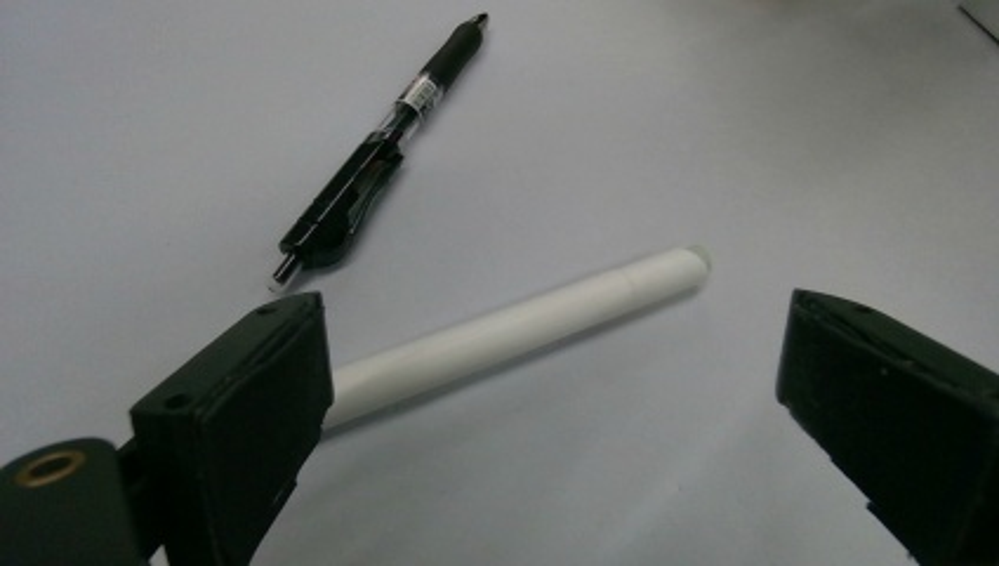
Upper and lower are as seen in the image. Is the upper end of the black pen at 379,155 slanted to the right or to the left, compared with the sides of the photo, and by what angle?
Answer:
To the right by 36°
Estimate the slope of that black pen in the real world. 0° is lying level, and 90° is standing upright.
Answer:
0°
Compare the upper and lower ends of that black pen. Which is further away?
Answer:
The upper end
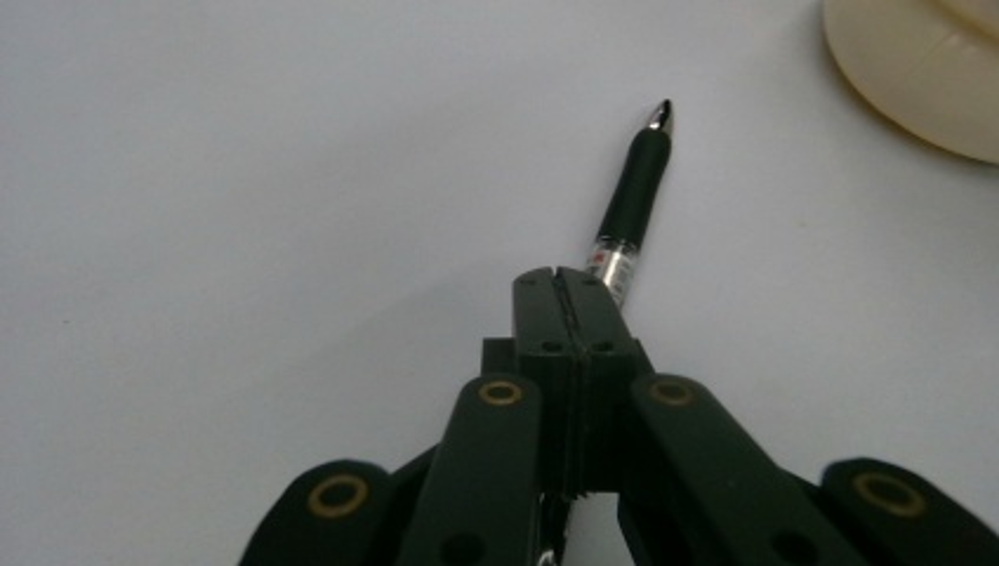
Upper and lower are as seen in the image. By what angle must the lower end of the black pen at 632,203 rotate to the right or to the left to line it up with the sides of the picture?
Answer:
Turn it to the right by 19°
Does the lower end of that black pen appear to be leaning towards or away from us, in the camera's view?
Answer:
Towards us
